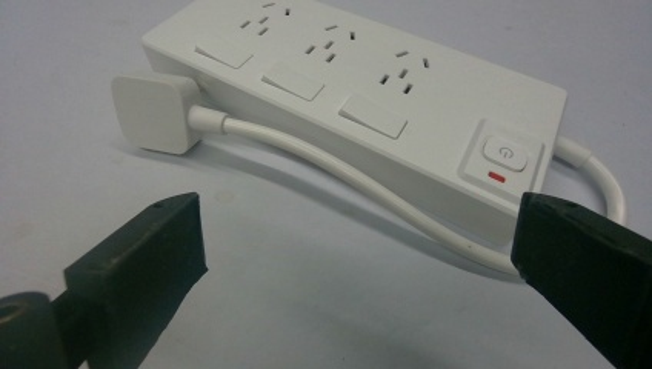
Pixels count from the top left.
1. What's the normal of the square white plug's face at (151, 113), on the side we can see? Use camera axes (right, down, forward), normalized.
x=-0.16, y=0.53, z=-0.84
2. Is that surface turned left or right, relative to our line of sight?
left
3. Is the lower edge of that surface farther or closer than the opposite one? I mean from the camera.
farther
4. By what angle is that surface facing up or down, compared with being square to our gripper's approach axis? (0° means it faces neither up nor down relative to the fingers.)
down by 14 deg
